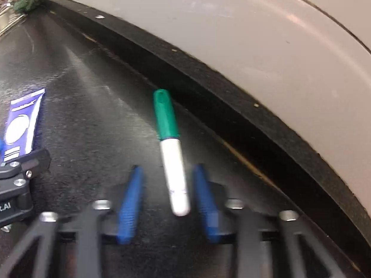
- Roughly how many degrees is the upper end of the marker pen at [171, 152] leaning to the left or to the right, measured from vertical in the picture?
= Left by 9 degrees
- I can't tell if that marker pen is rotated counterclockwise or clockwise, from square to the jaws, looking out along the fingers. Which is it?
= CCW
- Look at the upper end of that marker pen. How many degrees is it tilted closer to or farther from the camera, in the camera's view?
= Farther by 22 degrees
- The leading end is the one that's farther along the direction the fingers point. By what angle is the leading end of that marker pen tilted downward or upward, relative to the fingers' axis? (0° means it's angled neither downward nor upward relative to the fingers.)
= Up by 47 degrees
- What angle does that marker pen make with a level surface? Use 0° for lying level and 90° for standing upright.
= 1 degree
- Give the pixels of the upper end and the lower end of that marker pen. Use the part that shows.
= [160, 89] and [181, 216]
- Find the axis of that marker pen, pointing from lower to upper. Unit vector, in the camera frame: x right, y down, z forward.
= [-0.19, -0.90, 0.39]
